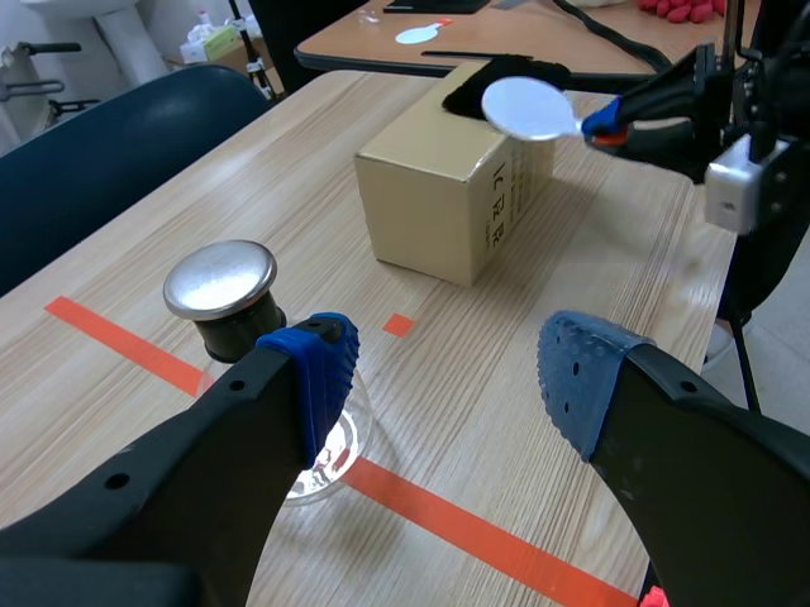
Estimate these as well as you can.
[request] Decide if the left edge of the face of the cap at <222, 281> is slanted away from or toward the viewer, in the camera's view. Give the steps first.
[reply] Normal (right, down, forward): [-0.11, -0.69, -0.72]
Result: Away.
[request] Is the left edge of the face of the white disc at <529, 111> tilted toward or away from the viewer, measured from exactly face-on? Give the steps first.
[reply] Normal (right, down, forward): [0.08, -0.48, -0.88]
Result: Toward.
